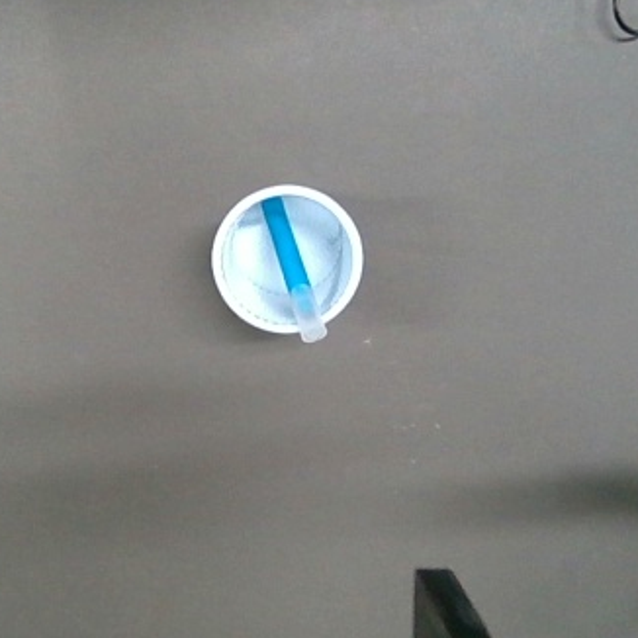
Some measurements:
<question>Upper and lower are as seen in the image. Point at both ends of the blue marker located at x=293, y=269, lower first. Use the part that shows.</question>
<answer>x=316, y=340 and x=270, y=198</answer>
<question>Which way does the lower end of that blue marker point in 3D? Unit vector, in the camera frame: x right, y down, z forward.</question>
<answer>(0.26, 0.79, -0.56)</answer>
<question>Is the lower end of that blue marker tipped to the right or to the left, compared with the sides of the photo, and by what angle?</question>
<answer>18° right</answer>
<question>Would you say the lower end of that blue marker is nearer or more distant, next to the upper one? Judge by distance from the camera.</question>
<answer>Nearer</answer>
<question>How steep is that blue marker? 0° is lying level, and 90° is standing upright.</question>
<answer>47°</answer>
